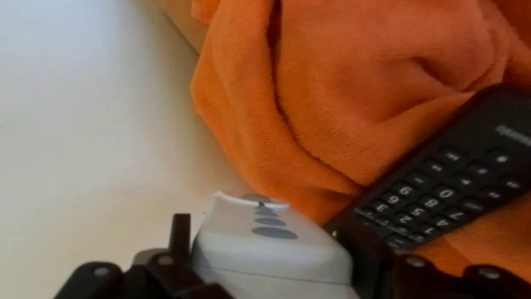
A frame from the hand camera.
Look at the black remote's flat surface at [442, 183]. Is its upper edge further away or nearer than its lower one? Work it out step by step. Normal (right, down, forward): [-0.41, 0.63, -0.66]
Result: nearer
